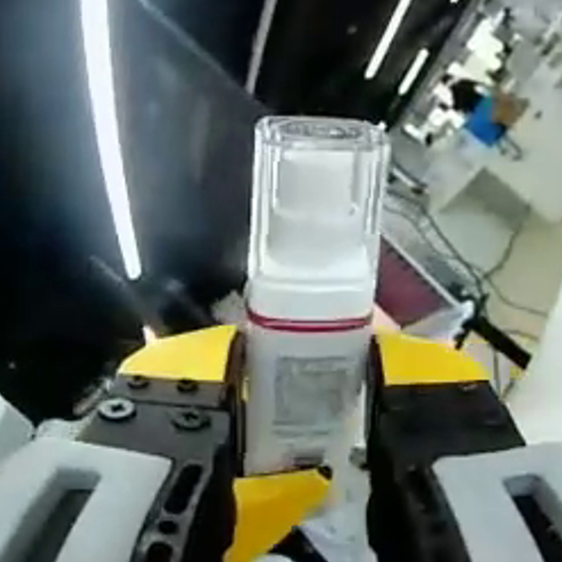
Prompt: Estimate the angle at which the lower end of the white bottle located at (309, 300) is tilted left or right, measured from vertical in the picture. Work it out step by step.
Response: Ends: lower (296, 479); upper (318, 118)
Result: 4° left

